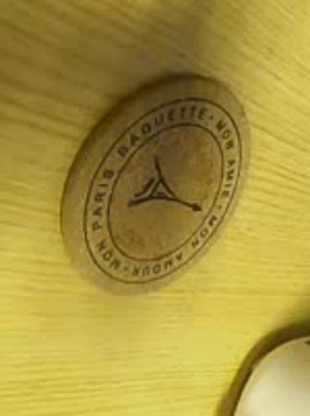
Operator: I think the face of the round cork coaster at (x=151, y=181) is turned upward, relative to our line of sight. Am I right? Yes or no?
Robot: no
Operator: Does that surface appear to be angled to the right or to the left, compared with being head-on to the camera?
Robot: right
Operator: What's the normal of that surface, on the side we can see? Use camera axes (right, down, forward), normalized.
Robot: x=0.64, y=0.34, z=-0.69
